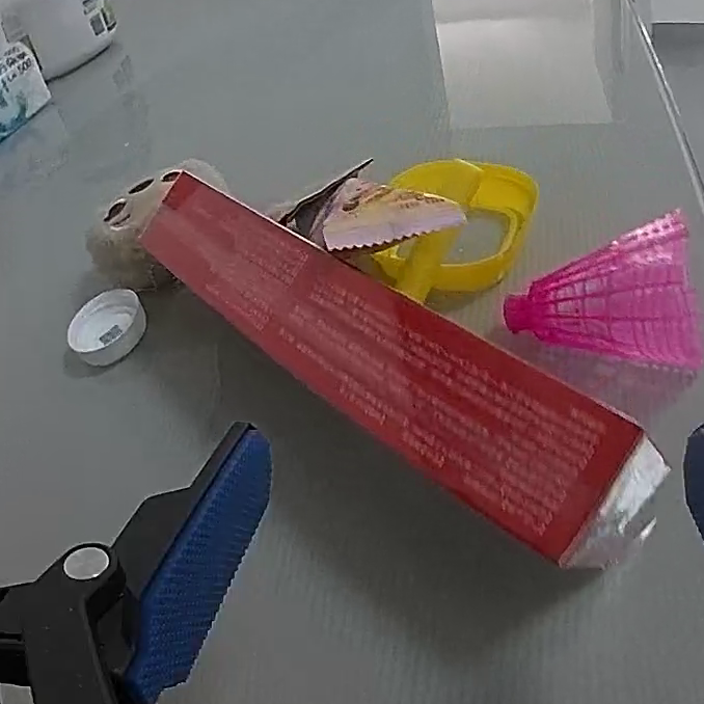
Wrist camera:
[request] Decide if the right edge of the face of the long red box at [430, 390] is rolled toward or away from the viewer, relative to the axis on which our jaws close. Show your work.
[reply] Normal (right, down, forward): [-0.55, -0.27, -0.79]
Line between the fingertips: [0.98, 0.01, -0.19]
Result: Toward.
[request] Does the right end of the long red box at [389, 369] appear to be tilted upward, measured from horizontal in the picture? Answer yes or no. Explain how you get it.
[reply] Ends: right [633, 525]; left [155, 198]
Result: No.
